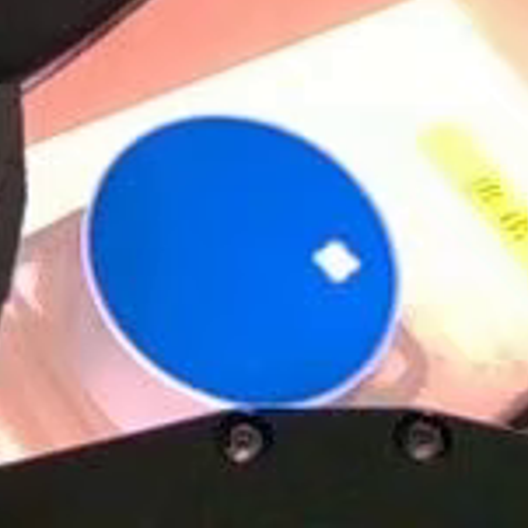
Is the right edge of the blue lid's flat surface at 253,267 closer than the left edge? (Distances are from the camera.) No.
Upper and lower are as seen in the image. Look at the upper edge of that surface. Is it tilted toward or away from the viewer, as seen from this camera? Away.
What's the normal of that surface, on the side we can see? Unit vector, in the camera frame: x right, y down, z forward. [0.16, -0.59, -0.79]
